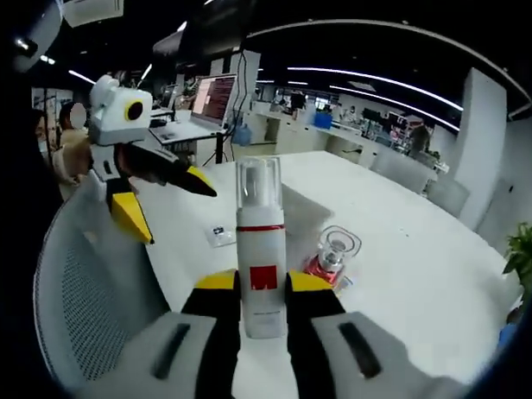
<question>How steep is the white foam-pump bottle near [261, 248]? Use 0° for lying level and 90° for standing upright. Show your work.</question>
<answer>Ends: upper [260, 157]; lower [264, 338]
Axis, lower to upper (right, down, forward): (-0.02, -1.00, 0.07)
Up: (0.13, -0.85, -0.50)
Result: 54 degrees</answer>
